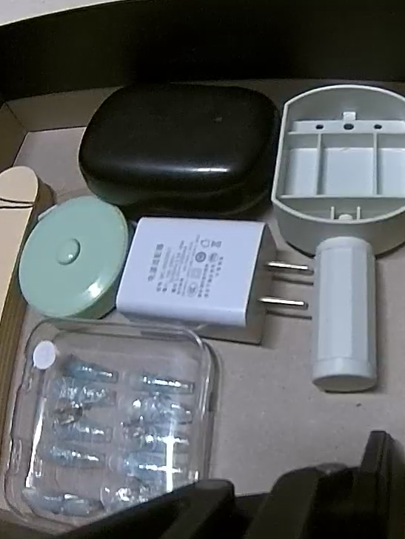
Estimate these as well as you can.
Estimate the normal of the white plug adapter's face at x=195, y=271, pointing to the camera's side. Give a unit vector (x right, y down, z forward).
[-0.32, -0.39, -0.86]

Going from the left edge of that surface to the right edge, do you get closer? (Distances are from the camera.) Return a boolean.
True

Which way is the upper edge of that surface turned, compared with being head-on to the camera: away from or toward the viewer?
Away

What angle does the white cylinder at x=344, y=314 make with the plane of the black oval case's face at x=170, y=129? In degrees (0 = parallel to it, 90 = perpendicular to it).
3°

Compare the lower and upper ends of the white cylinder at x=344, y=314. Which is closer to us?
Lower

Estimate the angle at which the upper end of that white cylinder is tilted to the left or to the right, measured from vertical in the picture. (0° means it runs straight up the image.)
3° right

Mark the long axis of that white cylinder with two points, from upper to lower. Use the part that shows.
x=349, y=236 and x=340, y=392

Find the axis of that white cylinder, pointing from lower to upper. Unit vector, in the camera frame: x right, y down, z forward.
[0.16, -0.90, 0.41]

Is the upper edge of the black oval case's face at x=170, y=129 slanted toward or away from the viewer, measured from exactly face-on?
Away

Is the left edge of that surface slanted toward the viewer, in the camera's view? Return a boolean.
False

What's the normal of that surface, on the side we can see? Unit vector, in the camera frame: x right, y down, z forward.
[-0.28, -0.39, -0.88]

